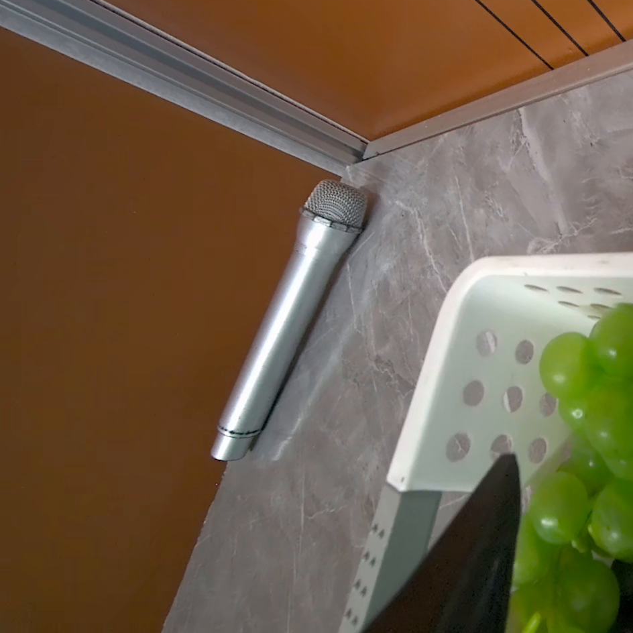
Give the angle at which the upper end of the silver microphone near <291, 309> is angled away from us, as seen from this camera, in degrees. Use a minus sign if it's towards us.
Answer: -20
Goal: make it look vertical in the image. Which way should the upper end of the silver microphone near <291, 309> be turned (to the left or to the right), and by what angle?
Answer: turn it left by 24 degrees
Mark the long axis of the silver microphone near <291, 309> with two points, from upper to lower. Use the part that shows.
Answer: <347, 185> and <224, 460>
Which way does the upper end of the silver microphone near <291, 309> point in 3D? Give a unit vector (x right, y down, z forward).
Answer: [0.32, -0.89, -0.33]
